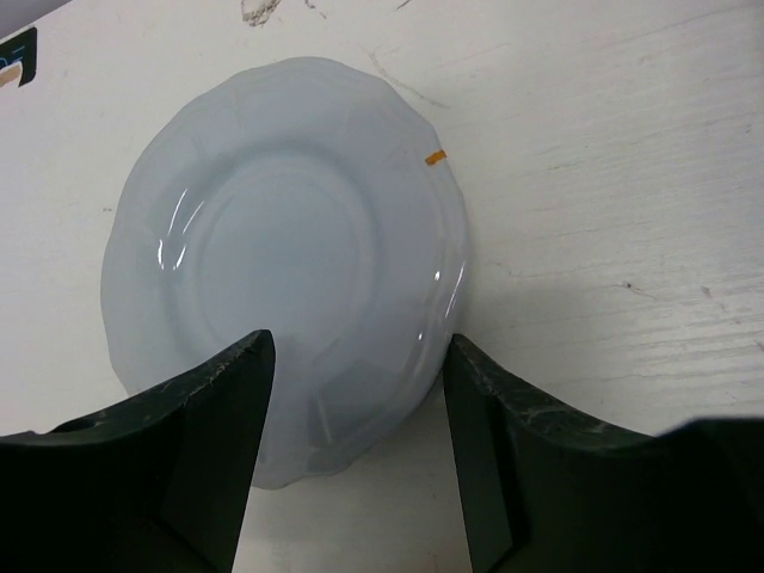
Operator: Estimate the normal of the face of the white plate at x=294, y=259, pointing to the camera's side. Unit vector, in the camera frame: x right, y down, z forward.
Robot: x=-0.37, y=-0.09, z=-0.92
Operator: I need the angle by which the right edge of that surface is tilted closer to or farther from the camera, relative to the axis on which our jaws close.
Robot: 22 deg closer.
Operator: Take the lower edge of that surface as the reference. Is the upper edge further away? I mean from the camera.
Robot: Yep.
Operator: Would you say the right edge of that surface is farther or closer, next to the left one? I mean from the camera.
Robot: Closer.
